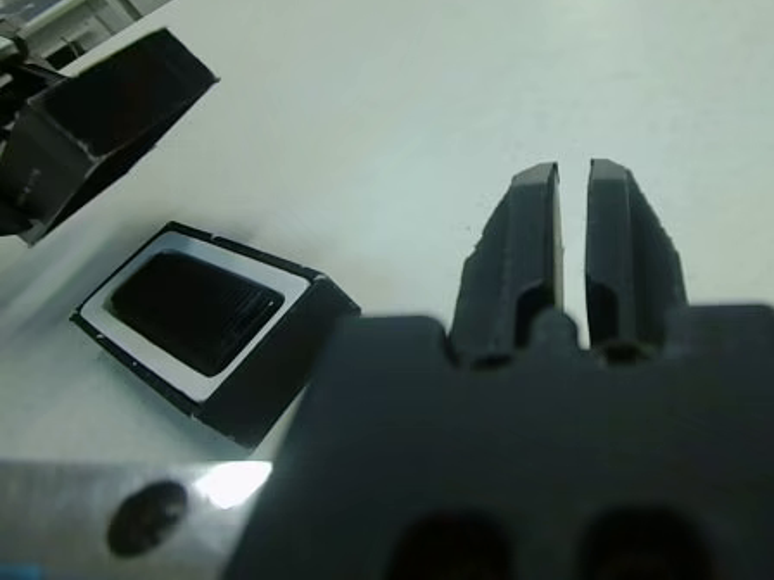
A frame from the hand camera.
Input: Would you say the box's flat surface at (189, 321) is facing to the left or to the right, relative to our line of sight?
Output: Left.
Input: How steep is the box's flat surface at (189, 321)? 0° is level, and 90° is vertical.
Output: 1 degree.
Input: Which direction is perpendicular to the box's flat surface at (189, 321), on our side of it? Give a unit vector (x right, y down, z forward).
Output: x=-0.52, y=-0.57, z=-0.63
